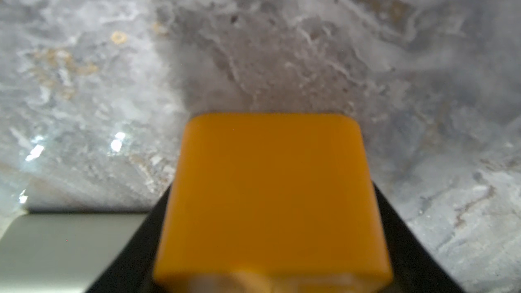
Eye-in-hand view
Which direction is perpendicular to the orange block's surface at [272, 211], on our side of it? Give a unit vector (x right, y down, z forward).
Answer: x=-0.01, y=-0.21, z=-0.98
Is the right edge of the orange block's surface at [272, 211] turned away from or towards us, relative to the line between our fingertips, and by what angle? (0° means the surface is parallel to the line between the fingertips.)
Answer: 2 deg away from us
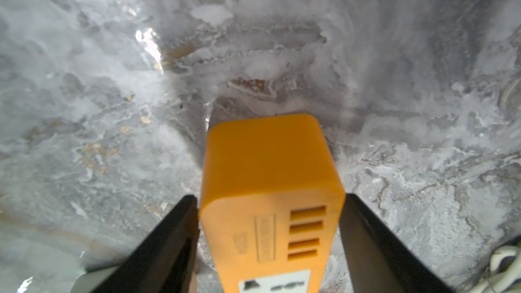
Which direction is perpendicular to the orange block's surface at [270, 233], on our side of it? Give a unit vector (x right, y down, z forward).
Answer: x=0.11, y=0.73, z=-0.67
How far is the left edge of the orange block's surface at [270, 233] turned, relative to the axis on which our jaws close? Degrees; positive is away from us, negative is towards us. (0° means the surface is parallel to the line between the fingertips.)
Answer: -8
